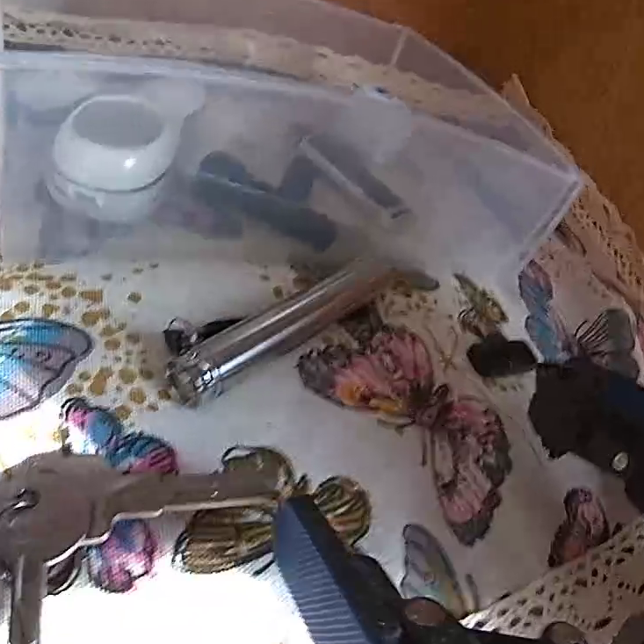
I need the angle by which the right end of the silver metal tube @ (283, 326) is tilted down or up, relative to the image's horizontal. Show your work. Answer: Ends: right (392, 261); left (172, 388)
Result: 30 degrees up
